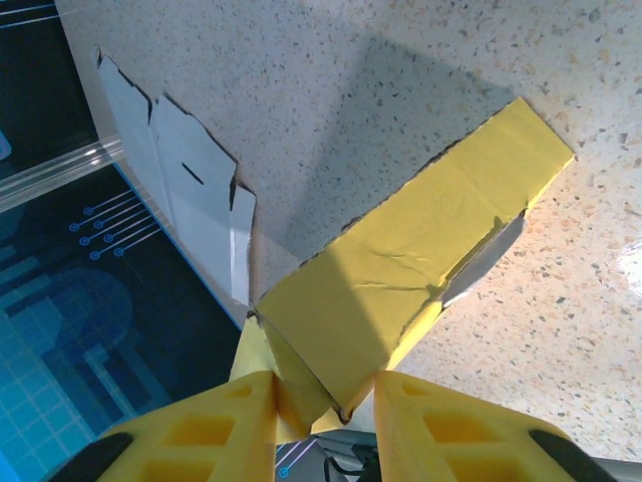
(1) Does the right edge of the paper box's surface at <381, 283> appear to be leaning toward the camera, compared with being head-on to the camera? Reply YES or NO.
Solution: NO
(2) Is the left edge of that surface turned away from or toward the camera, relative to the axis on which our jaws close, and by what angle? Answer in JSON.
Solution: {"direction": "toward", "degrees": 19}
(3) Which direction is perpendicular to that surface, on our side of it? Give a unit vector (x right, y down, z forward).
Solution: x=0.30, y=-0.38, z=-0.88
